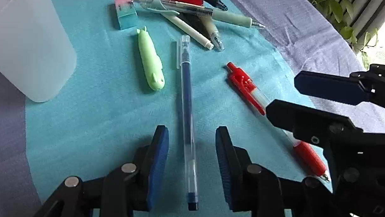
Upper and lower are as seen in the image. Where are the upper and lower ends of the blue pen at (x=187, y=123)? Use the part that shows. (x=183, y=35) and (x=193, y=210)
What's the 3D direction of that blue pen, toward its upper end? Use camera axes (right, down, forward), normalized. x=-0.06, y=-0.92, z=0.38
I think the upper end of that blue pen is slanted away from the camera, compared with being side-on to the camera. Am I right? Yes
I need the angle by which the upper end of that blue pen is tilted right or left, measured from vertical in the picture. 3° left
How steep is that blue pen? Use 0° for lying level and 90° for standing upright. 0°
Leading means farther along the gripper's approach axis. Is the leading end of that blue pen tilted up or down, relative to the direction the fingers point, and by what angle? 45° up
